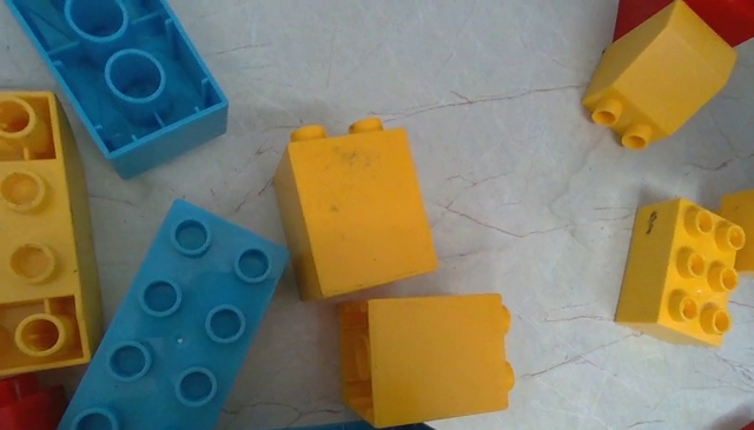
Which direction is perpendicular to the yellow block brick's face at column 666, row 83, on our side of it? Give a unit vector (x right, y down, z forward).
(-0.09, 0.44, -0.89)
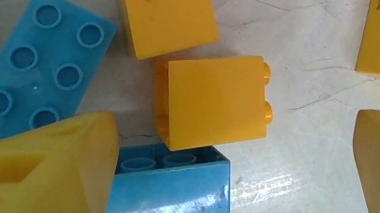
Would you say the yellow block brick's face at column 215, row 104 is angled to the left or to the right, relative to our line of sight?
Right.
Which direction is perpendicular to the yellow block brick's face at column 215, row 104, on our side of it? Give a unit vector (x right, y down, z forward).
(0.26, 0.17, -0.95)
